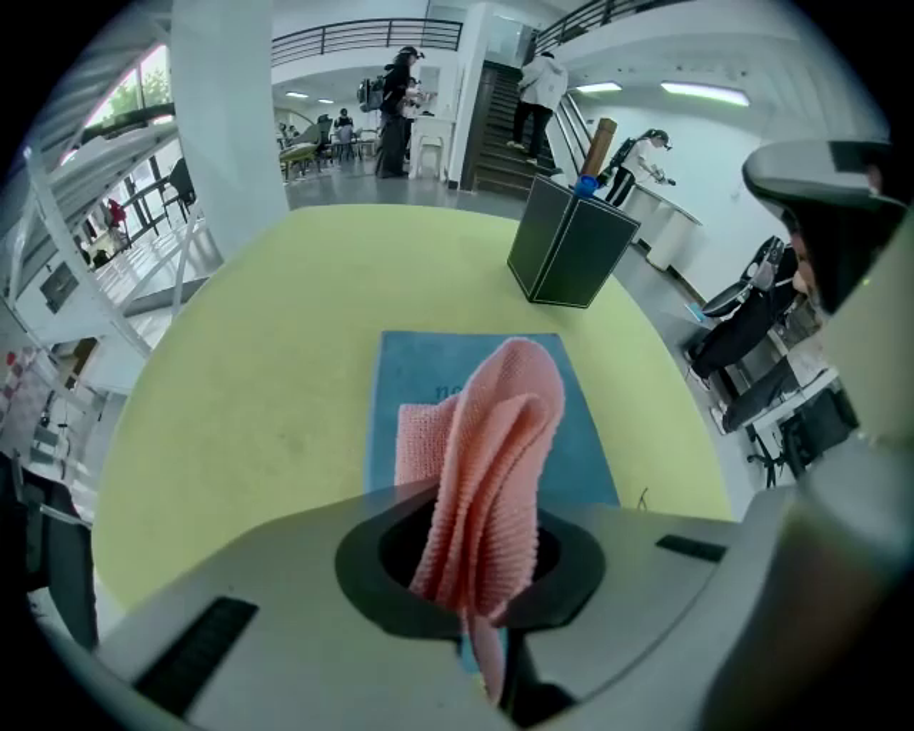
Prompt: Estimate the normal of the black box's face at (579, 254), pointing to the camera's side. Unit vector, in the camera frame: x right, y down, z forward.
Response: x=0.10, y=0.81, z=-0.57

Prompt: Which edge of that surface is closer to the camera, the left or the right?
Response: left

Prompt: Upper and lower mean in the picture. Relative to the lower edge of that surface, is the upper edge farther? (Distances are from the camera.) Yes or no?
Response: no

